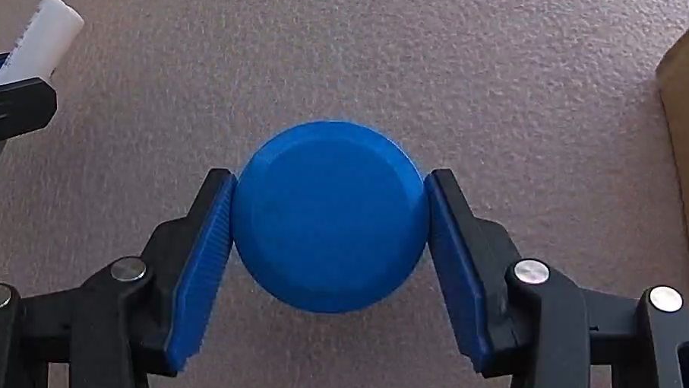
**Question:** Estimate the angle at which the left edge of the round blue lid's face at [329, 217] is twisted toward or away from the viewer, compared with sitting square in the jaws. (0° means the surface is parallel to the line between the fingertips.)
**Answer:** away by 2°

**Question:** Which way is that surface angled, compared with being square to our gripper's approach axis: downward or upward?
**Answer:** up

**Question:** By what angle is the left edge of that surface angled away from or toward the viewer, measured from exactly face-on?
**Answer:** away by 2°

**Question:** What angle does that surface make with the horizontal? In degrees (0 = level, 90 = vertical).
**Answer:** 8°

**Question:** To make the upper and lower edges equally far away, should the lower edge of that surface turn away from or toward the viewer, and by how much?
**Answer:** turn it away from the viewer by 4°

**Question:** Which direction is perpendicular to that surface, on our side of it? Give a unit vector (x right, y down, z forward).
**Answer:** x=0.00, y=-0.12, z=-0.99

